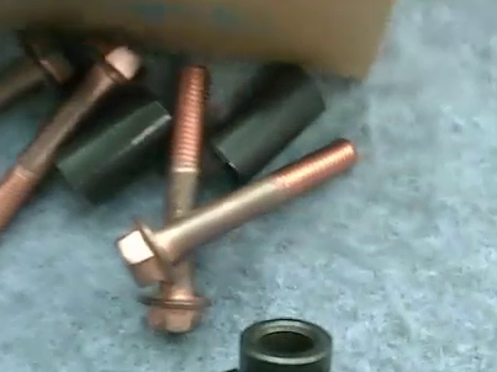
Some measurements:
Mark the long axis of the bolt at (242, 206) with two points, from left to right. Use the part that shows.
(127, 265) and (355, 148)
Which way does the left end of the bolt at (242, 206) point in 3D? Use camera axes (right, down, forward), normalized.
(-0.83, 0.42, -0.37)
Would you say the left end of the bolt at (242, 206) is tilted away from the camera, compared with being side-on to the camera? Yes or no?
No
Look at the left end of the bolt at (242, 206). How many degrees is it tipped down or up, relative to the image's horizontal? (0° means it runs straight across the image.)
27 degrees down
